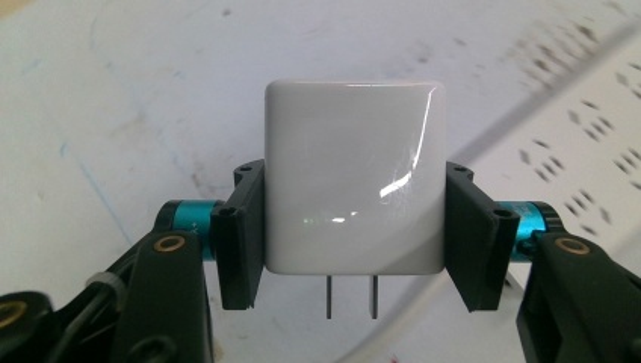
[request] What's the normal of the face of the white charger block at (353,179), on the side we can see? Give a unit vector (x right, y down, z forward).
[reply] [0.00, 0.03, -1.00]
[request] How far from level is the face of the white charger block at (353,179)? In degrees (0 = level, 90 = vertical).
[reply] 13°.
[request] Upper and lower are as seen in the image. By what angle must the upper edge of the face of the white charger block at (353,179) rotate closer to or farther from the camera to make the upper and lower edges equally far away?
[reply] Turn it farther from the camera by 1°.
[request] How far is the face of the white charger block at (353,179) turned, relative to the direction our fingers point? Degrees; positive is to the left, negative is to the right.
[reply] 0
